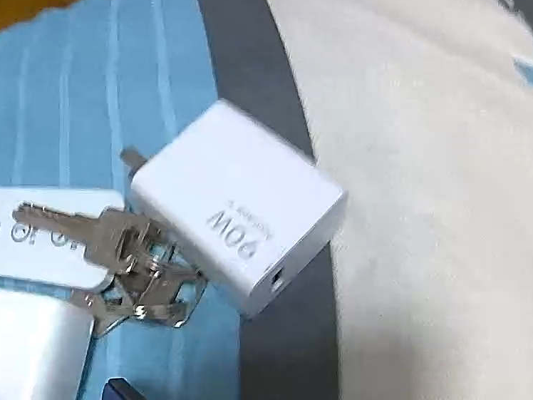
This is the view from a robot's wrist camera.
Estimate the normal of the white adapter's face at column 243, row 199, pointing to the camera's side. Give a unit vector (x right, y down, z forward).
(0.01, -0.49, -0.87)
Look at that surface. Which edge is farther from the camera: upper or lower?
The upper edge.
